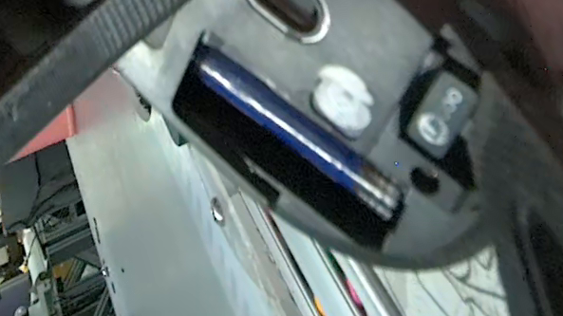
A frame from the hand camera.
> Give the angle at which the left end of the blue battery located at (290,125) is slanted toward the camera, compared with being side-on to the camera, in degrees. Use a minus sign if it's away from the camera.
-1
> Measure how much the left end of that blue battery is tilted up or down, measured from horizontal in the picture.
37° up
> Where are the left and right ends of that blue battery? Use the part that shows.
(195,53) and (398,207)
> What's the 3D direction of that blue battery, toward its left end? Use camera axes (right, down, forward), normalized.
x=-0.85, y=-0.52, z=0.01
